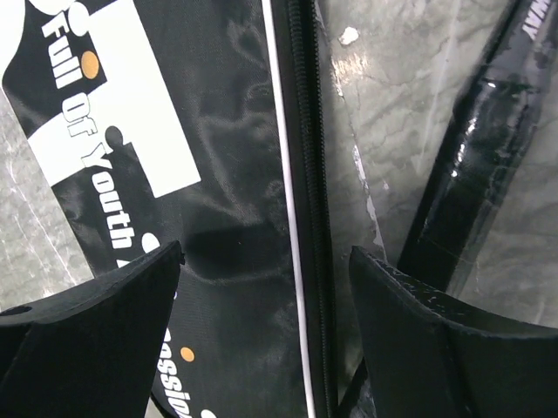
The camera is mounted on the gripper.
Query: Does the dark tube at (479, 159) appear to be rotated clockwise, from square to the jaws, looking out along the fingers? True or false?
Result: True
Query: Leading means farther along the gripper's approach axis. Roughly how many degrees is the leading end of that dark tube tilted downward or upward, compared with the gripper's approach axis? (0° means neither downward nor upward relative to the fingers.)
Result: 62 deg up
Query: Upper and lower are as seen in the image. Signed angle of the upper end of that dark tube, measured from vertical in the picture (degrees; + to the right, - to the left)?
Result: 22
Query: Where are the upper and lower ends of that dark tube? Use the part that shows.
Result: (545, 0) and (428, 284)
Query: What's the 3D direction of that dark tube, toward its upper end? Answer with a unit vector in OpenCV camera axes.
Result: x=0.18, y=-0.91, z=-0.37
